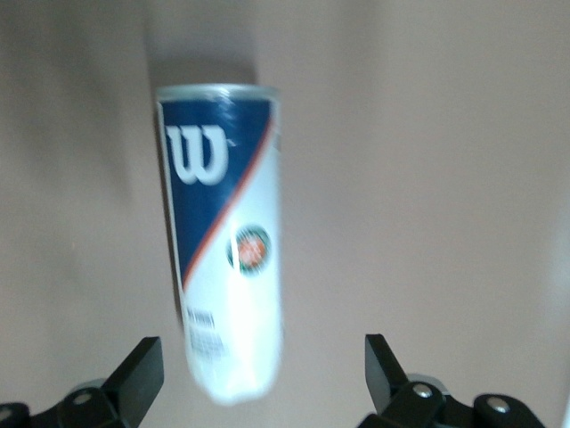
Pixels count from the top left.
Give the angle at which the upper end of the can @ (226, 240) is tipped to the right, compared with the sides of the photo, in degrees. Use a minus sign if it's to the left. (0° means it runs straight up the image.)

-4

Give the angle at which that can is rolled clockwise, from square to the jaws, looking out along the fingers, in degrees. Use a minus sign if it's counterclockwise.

-1

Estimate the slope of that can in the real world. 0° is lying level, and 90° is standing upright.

4°

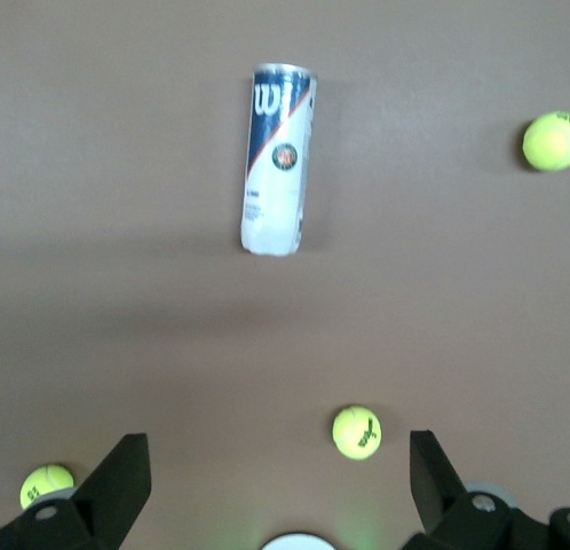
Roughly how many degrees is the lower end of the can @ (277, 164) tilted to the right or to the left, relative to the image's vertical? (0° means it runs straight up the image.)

Left by 6°

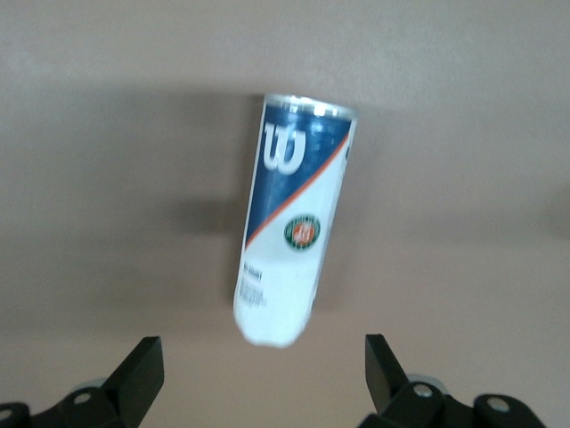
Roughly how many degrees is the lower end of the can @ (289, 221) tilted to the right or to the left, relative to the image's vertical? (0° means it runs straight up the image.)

Left by 9°

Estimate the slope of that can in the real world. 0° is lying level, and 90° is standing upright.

1°

